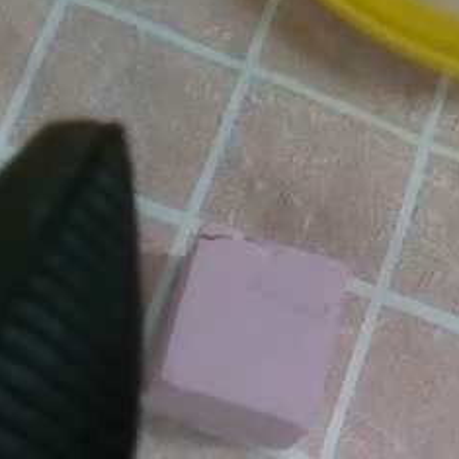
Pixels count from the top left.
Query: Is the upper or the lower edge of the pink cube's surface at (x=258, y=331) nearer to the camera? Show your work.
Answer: Normal (right, down, forward): x=0.14, y=-0.25, z=-0.96
Result: the lower edge
